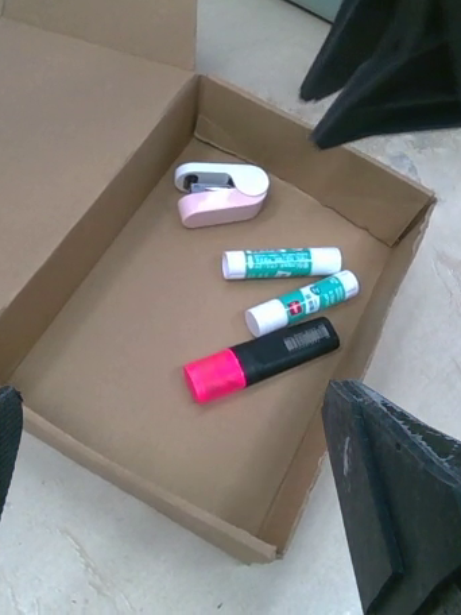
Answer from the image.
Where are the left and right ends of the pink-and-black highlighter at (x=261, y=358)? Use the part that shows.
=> (x=188, y=387) and (x=335, y=329)
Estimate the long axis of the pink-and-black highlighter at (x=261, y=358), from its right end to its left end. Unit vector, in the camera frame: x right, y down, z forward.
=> [-0.88, 0.31, -0.37]
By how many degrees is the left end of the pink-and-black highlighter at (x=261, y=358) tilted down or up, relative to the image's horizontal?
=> 21° down
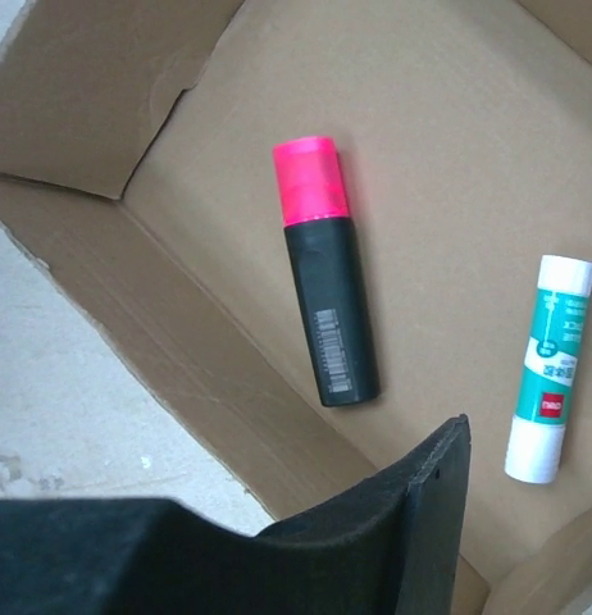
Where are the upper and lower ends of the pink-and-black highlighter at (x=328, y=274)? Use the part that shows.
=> (x=300, y=137) and (x=355, y=403)
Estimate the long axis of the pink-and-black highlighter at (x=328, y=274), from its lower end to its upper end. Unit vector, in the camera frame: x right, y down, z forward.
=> [-0.19, -0.98, 0.03]
